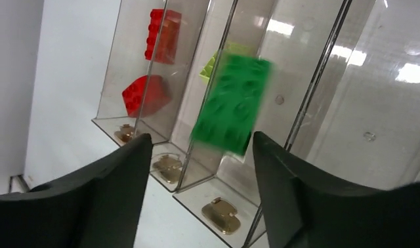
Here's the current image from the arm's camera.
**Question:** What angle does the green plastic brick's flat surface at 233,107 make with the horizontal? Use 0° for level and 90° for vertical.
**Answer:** 40 degrees

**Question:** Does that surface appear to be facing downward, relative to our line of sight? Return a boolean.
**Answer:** false

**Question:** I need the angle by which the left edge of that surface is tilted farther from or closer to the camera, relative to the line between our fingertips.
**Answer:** 8 degrees farther

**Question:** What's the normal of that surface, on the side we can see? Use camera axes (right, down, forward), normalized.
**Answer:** [-0.16, -0.41, -0.90]

